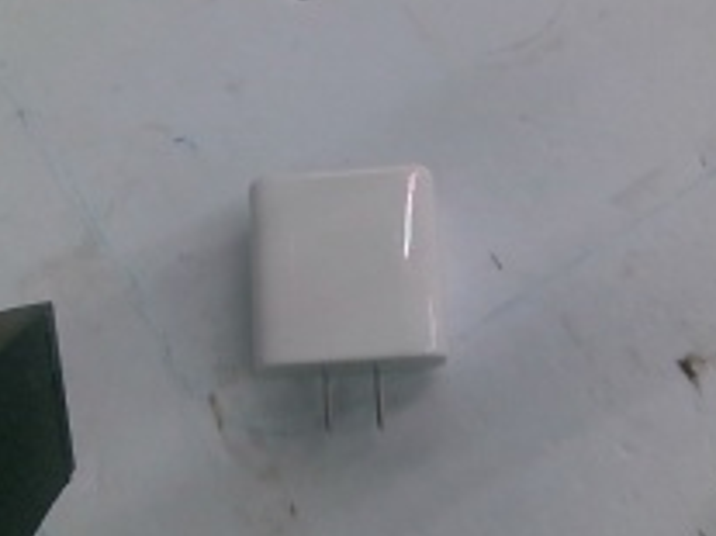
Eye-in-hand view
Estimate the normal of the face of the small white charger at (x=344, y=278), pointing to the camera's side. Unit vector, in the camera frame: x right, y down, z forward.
[-0.03, -0.29, -0.96]
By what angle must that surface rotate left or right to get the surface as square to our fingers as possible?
turn it right by 4°
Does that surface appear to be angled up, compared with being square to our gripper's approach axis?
yep
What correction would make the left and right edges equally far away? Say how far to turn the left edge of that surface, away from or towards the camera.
turn it towards the camera by 3°
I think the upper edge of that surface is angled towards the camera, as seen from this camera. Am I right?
nope
